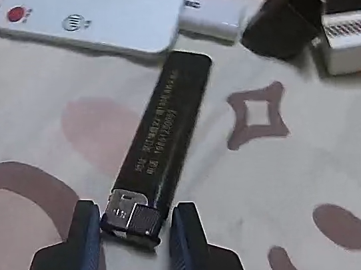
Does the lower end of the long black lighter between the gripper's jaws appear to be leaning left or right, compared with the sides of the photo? Left
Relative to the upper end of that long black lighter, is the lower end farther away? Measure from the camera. No
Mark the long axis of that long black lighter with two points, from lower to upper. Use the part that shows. (123, 239) and (193, 51)
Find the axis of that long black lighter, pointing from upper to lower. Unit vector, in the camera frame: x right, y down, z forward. x=-0.27, y=0.79, z=-0.54
